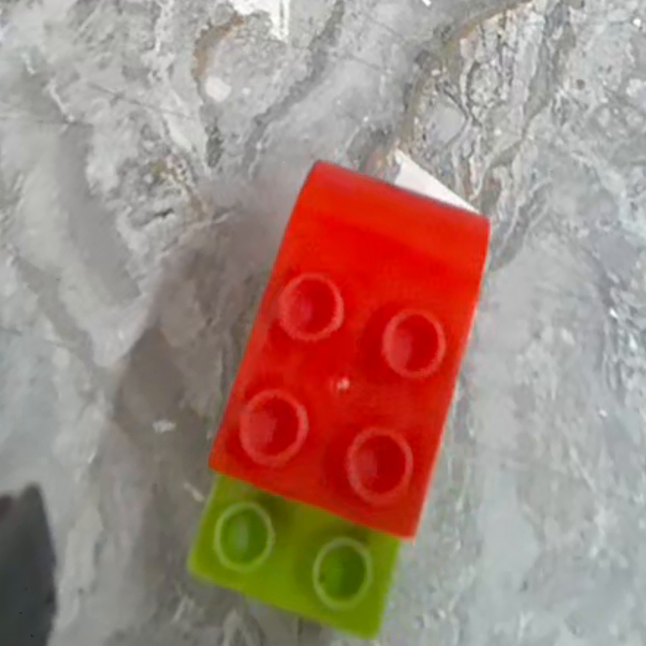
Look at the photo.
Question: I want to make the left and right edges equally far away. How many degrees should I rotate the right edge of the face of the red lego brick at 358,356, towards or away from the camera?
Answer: turn it 2 degrees towards the camera

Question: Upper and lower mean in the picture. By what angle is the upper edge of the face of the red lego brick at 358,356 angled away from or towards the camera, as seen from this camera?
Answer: 5 degrees away

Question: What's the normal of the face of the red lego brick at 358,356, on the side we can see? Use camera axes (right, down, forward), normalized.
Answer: x=0.01, y=-0.11, z=-0.99

